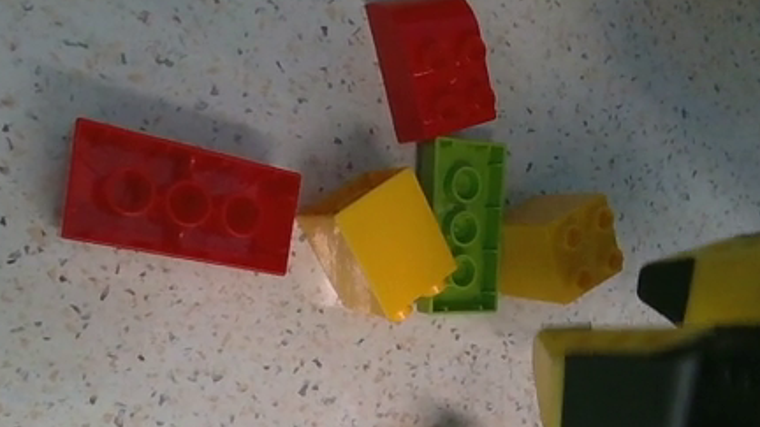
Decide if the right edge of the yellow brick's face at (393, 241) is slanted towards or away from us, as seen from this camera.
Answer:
Away
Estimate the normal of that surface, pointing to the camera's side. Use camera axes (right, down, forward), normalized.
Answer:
[0.47, -0.03, -0.88]
